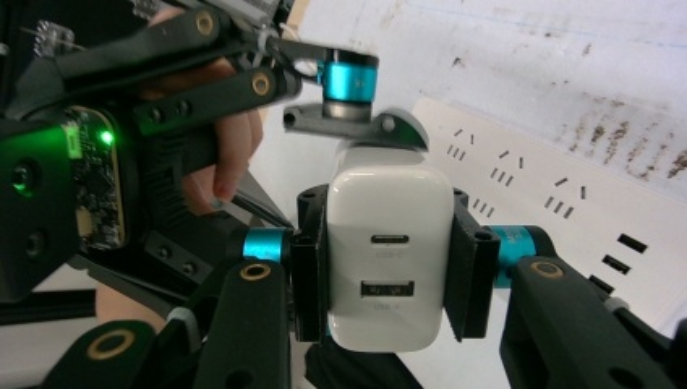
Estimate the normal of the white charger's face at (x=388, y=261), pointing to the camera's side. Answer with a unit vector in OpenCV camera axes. x=-0.01, y=0.28, z=-0.96
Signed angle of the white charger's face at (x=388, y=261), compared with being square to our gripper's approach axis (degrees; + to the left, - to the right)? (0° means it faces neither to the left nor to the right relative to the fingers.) 1
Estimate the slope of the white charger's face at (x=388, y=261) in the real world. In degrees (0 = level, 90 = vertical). 52 deg.
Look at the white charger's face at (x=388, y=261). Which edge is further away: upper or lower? Lower.
